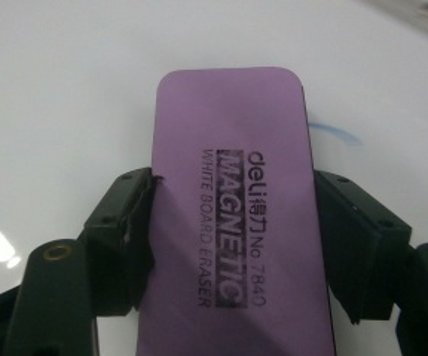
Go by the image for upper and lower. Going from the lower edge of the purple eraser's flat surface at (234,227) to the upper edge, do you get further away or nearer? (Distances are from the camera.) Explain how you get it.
Normal (right, down, forward): [-0.04, -0.32, -0.95]
Result: further away
